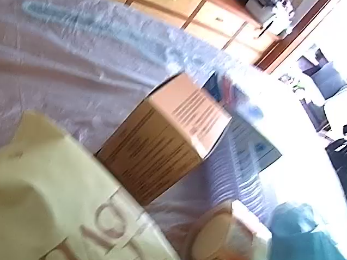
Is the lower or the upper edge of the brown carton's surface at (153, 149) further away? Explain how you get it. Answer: Normal (right, down, forward): [-0.18, 0.51, -0.84]
Result: Lower
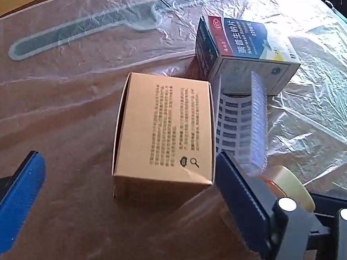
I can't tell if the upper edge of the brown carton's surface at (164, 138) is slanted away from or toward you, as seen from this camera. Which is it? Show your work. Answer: Normal (right, down, forward): [0.20, -0.42, -0.89]
Result: Away
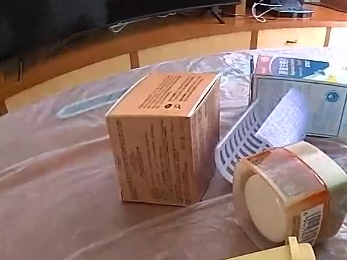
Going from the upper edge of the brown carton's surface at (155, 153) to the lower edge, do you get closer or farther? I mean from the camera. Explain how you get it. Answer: Normal (right, down, forward): [-0.29, 0.44, -0.85]
Result: Farther
